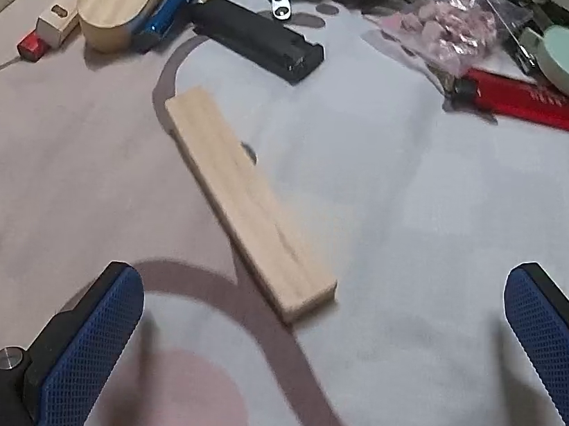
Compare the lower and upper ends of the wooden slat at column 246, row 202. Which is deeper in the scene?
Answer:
The upper end.
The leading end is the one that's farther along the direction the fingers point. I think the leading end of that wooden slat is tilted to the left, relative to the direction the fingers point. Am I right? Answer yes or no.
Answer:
Yes.
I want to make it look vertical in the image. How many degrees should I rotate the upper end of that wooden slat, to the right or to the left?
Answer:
Turn it to the right by 32°.
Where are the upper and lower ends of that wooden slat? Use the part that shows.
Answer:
column 181, row 92 and column 316, row 309
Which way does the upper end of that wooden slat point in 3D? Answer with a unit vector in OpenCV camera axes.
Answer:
[-0.51, -0.75, 0.43]
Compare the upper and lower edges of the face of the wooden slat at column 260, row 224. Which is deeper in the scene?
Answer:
The upper edge.
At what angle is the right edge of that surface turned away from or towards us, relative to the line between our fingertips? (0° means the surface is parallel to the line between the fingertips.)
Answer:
Away from us by 3°.
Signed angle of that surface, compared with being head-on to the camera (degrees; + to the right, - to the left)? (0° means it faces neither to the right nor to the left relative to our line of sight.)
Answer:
-5
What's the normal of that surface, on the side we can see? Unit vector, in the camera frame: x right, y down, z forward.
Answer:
[-0.03, -0.48, -0.88]
